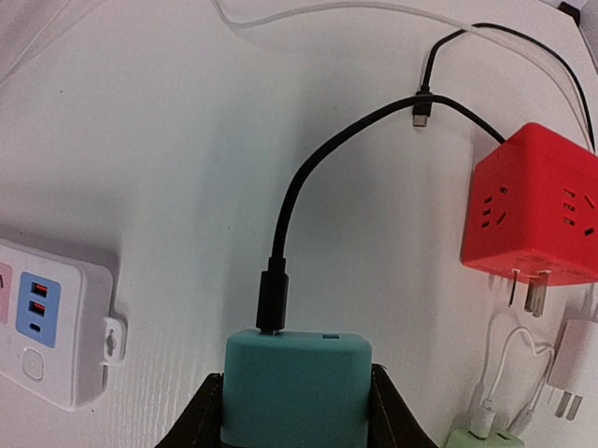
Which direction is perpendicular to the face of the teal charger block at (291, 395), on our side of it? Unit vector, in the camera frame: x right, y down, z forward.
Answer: (0.01, -0.25, -0.97)
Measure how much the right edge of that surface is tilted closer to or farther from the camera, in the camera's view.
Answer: Closer to the camera by 1 degree
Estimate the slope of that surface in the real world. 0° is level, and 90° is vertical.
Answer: 2 degrees
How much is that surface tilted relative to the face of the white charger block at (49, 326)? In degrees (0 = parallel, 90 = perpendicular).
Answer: 3 degrees
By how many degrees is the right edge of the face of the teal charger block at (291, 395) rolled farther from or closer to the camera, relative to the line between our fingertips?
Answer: Closer to the camera by 1 degree
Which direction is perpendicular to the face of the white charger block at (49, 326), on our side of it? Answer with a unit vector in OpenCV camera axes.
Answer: (0.00, -0.20, -0.98)
